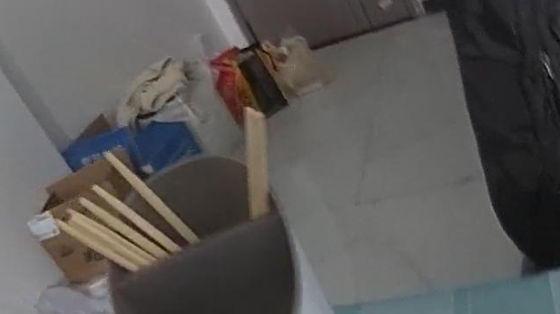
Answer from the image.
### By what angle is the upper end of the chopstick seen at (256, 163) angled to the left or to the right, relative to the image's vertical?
2 deg left.

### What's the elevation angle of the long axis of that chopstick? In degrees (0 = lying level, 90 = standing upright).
65 deg.

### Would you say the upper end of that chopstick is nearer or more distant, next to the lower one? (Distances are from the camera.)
Nearer.

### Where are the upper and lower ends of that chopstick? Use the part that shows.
(254, 107) and (259, 219)

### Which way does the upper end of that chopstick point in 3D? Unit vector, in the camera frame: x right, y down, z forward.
(-0.01, -0.87, -0.49)

